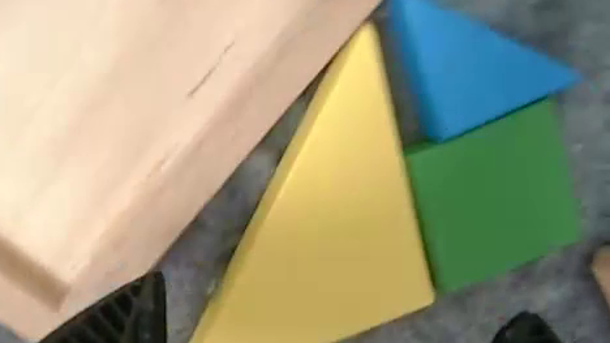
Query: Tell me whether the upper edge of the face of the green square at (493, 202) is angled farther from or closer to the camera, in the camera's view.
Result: closer
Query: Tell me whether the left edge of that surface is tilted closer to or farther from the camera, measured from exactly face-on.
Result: closer
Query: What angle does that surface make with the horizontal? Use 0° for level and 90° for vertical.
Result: 1 deg
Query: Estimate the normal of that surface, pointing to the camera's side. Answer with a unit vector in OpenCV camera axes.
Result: x=0.25, y=0.23, z=-0.94
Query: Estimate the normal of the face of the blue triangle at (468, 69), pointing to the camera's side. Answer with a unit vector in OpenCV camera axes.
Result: x=0.31, y=0.19, z=-0.93
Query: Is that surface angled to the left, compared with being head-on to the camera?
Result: nope
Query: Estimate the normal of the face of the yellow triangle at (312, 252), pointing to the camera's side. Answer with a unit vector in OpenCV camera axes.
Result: x=0.27, y=0.26, z=-0.93
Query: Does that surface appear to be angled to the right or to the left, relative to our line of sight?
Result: right
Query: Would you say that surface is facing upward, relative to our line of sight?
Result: nope
